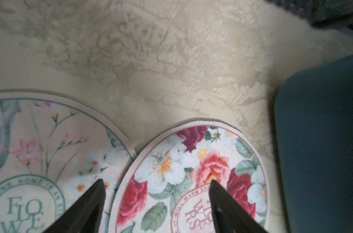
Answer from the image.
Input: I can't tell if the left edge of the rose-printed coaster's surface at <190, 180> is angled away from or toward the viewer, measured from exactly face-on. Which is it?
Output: toward
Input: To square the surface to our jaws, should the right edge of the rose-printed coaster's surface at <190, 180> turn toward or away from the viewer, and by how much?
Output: turn it 16 deg toward the viewer
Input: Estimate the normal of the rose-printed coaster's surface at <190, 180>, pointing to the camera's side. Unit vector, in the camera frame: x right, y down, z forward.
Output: x=0.37, y=0.01, z=-0.93
